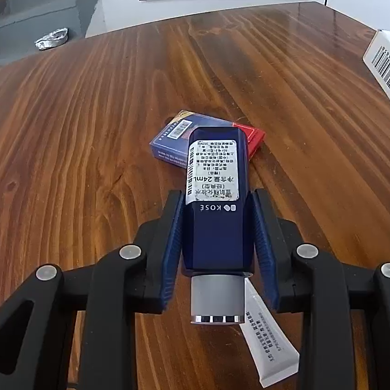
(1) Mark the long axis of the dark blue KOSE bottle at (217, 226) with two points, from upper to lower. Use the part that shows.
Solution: (218, 126) and (216, 324)
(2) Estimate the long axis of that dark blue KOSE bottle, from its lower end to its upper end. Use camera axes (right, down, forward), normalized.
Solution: (0.05, -0.94, 0.34)
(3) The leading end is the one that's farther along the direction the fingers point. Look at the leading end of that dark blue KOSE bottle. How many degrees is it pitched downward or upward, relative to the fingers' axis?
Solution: 40° up
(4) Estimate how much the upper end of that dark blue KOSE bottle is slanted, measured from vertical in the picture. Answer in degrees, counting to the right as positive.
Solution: 1
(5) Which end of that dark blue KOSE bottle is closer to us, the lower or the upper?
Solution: lower
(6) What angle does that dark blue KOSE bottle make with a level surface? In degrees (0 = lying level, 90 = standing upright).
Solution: 18°
